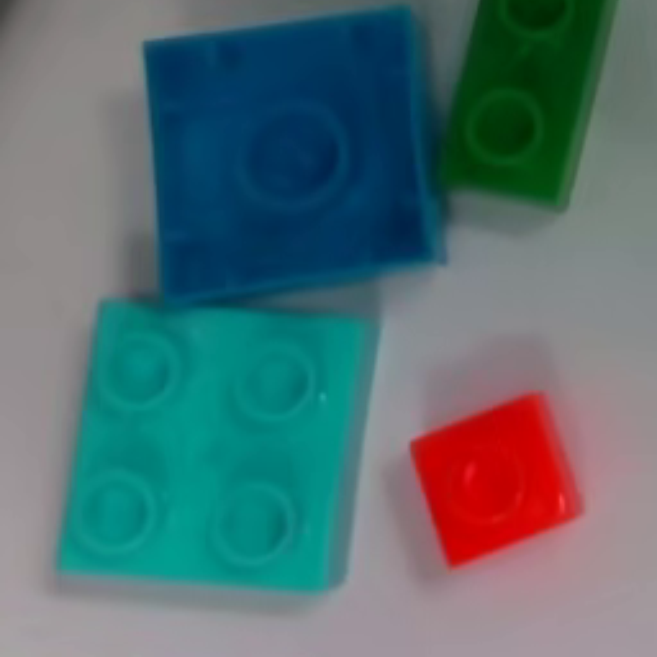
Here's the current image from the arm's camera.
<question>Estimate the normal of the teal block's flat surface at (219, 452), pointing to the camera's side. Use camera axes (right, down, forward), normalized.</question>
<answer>[-0.29, -0.04, -0.96]</answer>
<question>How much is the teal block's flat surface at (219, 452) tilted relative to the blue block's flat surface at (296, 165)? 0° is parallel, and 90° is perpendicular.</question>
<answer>1°.</answer>
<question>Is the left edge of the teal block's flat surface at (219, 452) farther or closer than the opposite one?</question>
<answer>Farther.</answer>
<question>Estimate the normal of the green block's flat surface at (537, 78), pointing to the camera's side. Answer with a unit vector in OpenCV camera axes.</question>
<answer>[-0.28, -0.07, -0.96]</answer>
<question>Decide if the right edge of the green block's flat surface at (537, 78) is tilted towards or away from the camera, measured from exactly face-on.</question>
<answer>Towards the camera.</answer>
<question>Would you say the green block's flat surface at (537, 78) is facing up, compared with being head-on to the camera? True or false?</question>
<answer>True.</answer>
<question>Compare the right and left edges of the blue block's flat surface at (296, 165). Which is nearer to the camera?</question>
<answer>The right edge.</answer>
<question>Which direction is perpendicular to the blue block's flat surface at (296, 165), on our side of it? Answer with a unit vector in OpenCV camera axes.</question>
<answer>[-0.28, -0.02, -0.96]</answer>
